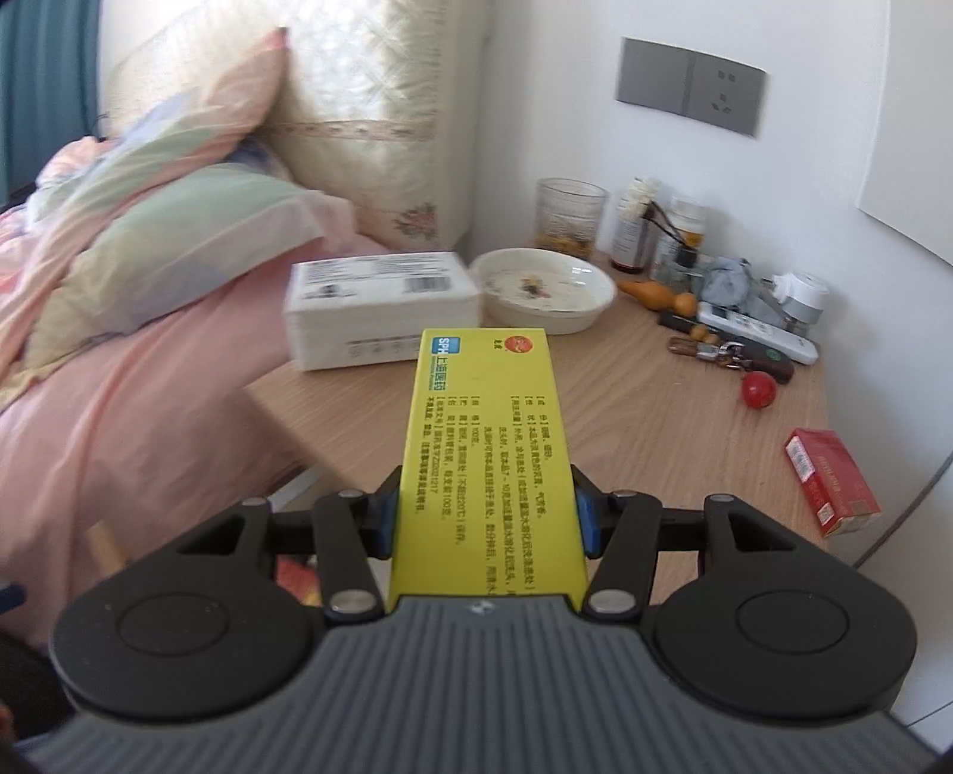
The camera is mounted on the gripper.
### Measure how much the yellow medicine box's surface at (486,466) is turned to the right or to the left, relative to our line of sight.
0 degrees

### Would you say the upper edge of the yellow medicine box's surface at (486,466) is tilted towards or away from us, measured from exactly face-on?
away from us

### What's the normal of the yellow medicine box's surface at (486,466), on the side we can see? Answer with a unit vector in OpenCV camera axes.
[-0.01, -0.71, -0.71]

